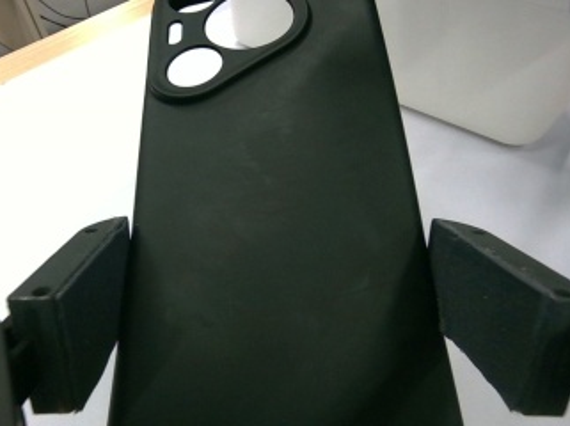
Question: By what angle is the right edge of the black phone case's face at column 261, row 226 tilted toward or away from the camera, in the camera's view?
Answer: 1 degree away from the camera

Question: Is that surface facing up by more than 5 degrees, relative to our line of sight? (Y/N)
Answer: Y

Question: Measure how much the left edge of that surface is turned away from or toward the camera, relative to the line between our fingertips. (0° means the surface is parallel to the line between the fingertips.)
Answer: 1 degree away from the camera

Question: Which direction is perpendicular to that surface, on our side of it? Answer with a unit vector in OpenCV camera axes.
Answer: (0.07, -0.34, -0.94)

